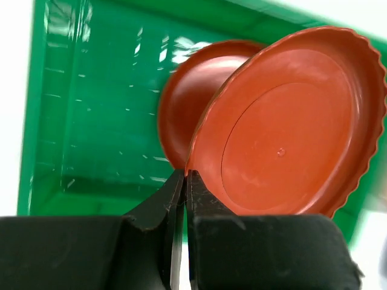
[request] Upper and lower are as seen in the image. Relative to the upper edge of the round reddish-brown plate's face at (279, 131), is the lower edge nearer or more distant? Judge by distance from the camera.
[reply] More distant.
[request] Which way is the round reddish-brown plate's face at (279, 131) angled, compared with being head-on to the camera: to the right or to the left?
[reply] Right.
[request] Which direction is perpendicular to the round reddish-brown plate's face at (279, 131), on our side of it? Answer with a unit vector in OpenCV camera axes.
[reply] [0.37, 0.34, -0.86]
